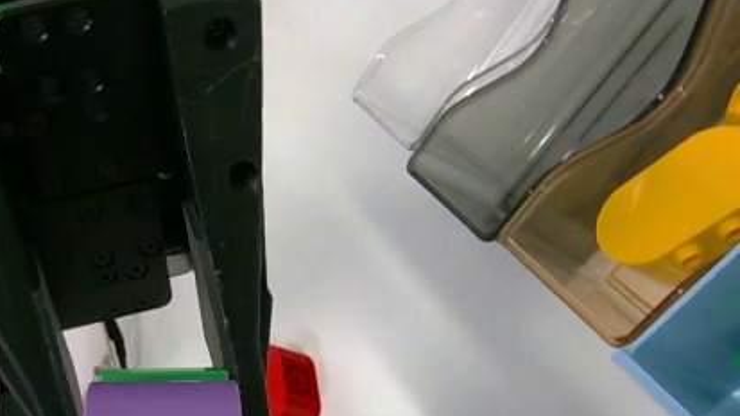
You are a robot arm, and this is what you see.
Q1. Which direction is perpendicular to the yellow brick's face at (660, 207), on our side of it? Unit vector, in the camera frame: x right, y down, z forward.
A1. x=-0.70, y=-0.32, z=-0.64

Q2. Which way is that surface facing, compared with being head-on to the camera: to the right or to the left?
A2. Left.

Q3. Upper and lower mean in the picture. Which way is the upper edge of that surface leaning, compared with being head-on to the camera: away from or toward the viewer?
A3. Away.

